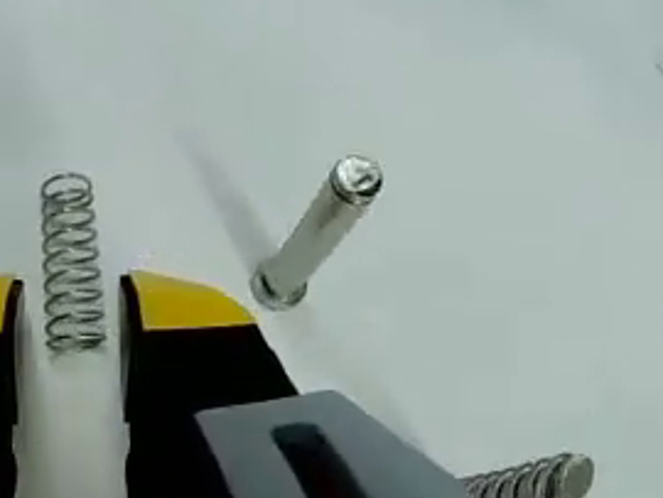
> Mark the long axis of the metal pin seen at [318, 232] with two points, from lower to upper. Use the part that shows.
[263, 305] and [367, 156]
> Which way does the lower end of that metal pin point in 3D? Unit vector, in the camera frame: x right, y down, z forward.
[-0.36, 0.45, 0.82]
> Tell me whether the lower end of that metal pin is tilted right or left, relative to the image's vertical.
left
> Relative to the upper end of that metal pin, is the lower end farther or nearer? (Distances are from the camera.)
farther
